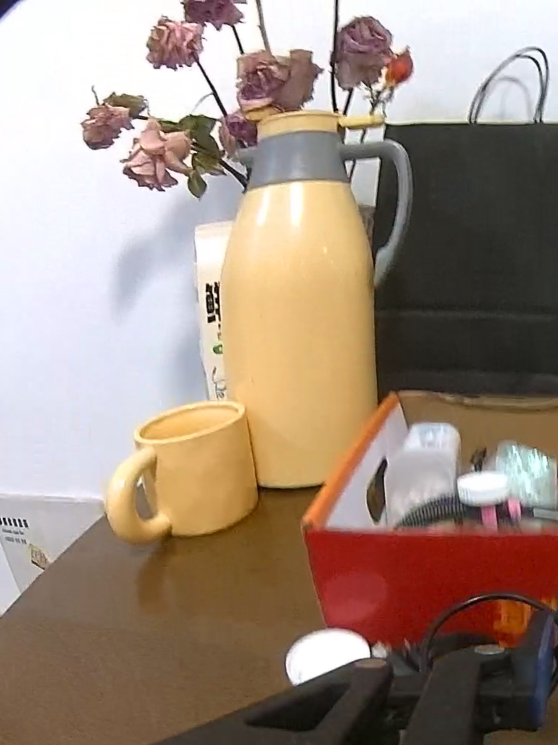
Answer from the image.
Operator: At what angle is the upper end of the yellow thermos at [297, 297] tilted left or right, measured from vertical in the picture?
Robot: Left by 2°
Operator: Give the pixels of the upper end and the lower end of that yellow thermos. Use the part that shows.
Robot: [301, 110] and [316, 486]
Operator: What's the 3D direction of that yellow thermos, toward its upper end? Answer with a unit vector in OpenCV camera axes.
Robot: (-0.12, -0.99, -0.05)
